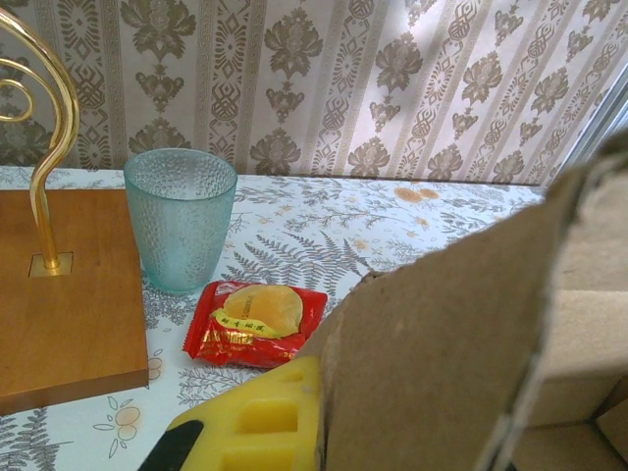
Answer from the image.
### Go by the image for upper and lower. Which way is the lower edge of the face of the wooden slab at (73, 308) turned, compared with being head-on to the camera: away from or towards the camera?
Towards.

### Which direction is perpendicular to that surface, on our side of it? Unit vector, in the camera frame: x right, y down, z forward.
x=0.21, y=-0.79, z=-0.57

